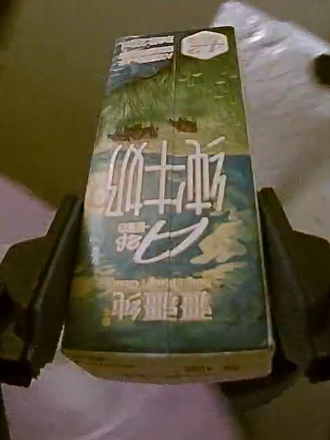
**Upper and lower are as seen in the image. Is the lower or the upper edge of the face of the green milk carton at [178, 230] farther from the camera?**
upper

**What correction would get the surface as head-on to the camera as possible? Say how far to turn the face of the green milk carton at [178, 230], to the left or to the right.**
turn it 6° right

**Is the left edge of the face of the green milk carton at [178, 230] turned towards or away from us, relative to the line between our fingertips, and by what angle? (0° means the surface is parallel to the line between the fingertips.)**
7° away

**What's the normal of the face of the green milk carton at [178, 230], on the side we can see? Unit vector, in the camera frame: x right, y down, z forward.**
x=-0.12, y=-0.47, z=-0.87

